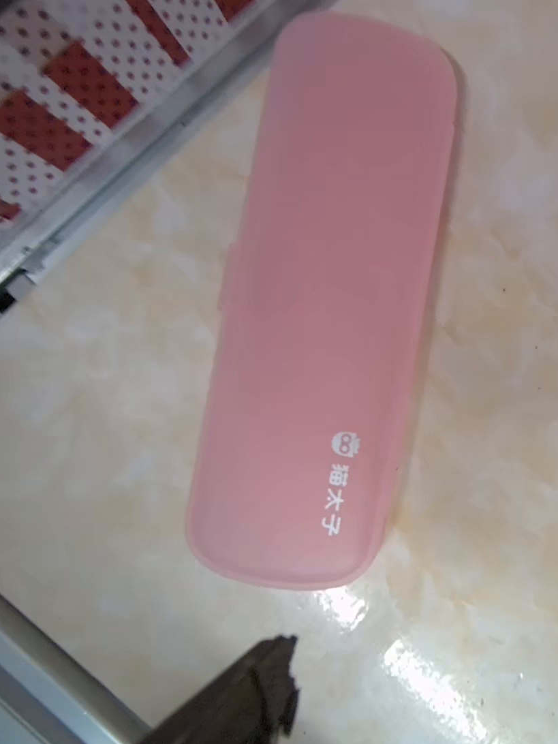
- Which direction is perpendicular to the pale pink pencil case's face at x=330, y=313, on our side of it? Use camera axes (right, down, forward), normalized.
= [-0.29, -0.09, -0.95]
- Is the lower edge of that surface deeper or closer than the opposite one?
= closer
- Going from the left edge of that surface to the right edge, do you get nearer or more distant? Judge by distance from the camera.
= nearer
